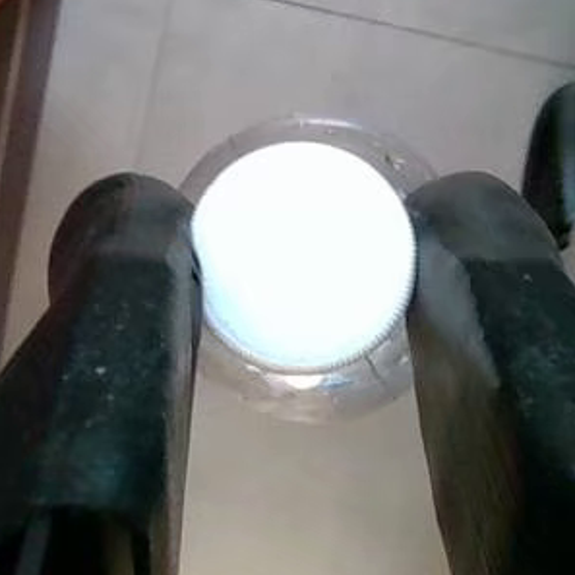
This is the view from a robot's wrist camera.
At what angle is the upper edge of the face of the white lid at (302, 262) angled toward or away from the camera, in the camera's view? 4° toward
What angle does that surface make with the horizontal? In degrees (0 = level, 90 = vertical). 11°
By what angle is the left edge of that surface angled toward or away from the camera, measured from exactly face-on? 2° toward
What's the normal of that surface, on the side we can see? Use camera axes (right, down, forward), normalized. x=0.02, y=0.11, z=-0.99
